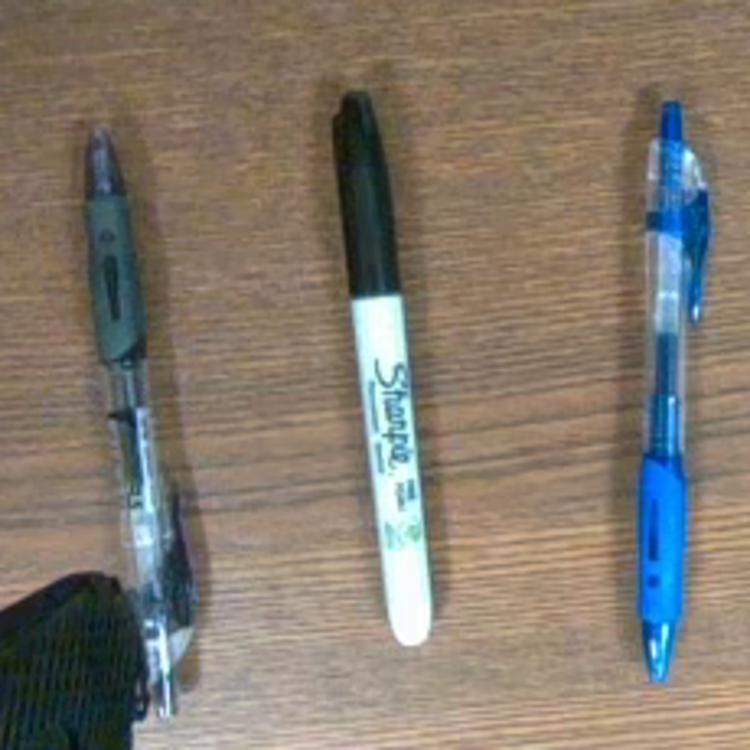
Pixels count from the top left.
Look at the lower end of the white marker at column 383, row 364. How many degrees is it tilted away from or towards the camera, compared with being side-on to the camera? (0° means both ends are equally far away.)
4° away from the camera.
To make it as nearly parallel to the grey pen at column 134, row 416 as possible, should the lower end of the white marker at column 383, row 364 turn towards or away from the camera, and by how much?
0°.
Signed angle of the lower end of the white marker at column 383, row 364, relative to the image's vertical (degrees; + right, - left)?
6
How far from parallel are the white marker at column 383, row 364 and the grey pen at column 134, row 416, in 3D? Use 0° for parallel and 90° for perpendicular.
2°.
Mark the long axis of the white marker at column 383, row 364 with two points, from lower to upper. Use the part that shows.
column 416, row 644 and column 353, row 92
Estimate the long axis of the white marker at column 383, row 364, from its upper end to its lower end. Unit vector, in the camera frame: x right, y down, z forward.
[0.12, 0.99, 0.07]
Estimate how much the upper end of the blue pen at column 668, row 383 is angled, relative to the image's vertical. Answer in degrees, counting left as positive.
-3
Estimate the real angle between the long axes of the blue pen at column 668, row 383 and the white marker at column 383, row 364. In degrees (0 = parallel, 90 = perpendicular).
10°.
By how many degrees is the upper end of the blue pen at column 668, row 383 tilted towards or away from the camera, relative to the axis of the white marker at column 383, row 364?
3° away from the camera.
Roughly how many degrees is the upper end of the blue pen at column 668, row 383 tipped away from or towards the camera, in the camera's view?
3° towards the camera.
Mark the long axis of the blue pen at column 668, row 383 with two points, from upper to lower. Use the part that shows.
column 683, row 103 and column 653, row 680
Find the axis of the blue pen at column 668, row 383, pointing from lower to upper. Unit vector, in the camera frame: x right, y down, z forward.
[0.05, -1.00, -0.06]
